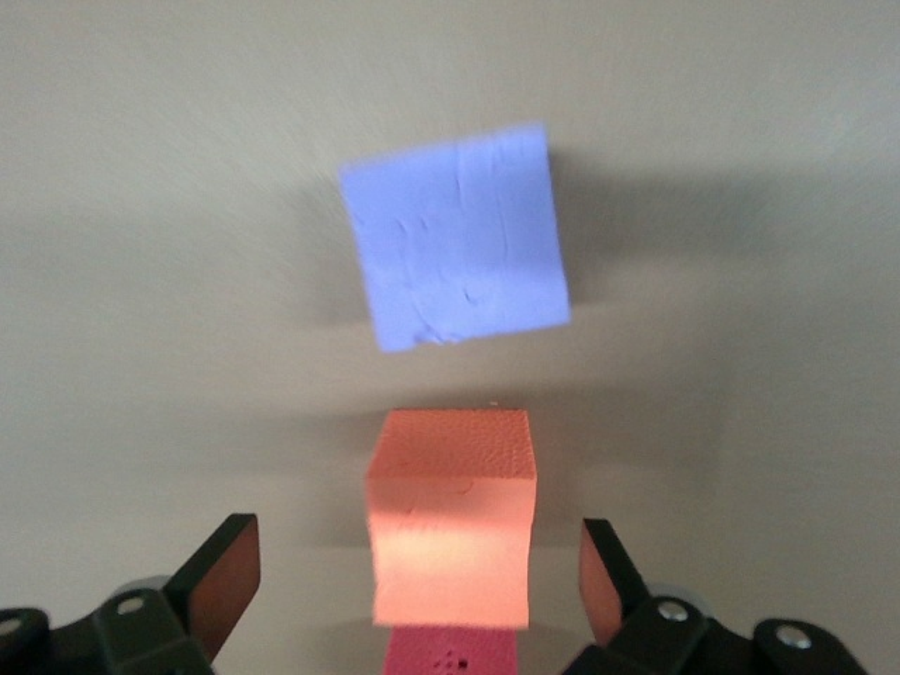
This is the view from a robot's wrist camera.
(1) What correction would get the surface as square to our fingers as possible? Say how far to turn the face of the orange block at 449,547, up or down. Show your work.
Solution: Normal (right, down, forward): [-0.06, 0.25, -0.97]
Fingers: [0.01, -0.08, 1.00]
Result: Turn it up by 10°
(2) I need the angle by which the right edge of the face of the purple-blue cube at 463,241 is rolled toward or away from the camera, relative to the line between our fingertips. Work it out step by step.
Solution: Normal (right, down, forward): [-0.04, 0.24, -0.97]
Line between the fingertips: [1.00, -0.02, -0.01]
Result: Toward the camera by 2°
